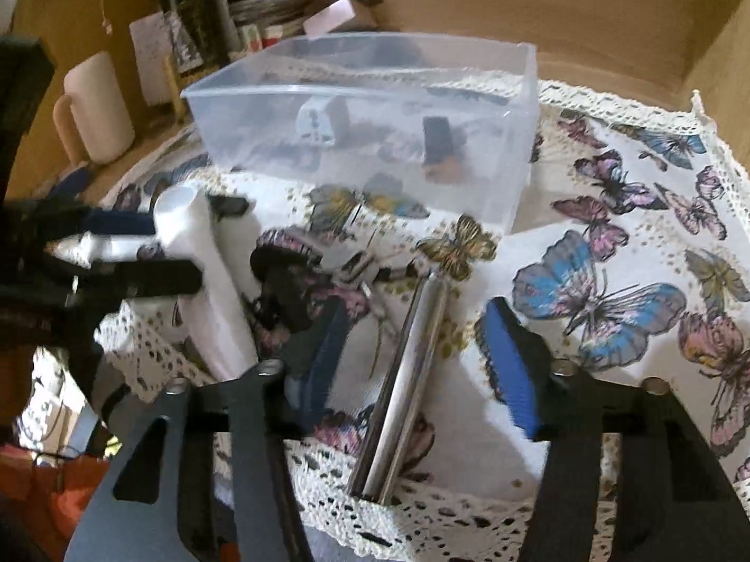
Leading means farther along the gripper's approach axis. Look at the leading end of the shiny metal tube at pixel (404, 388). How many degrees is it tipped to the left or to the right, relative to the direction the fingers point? 15 deg right.
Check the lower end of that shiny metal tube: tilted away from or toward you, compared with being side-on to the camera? Toward.
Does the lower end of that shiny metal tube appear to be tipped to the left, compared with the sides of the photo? Yep.
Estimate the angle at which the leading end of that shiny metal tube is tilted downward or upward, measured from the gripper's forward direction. 27 deg up.
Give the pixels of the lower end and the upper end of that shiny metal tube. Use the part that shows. (369, 501) and (435, 270)
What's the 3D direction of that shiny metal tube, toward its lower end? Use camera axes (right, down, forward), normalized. [-0.31, 0.76, -0.57]
